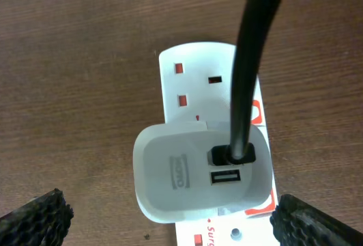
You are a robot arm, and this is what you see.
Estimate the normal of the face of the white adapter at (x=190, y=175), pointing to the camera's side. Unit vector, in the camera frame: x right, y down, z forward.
x=-0.04, y=-0.18, z=-0.98
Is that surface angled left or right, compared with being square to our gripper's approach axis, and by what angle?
5 deg left
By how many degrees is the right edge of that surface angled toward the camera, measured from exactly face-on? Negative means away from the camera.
0
